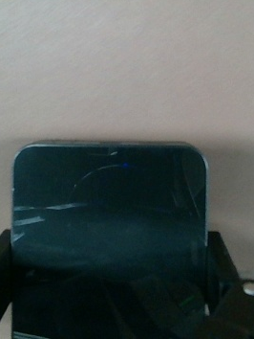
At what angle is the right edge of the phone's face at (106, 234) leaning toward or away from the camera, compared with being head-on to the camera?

7° toward.

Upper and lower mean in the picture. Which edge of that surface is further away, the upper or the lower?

Lower.

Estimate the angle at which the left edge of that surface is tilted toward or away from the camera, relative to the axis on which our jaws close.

2° away.

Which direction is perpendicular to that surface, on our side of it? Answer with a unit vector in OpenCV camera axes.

[-0.06, 0.16, -0.99]

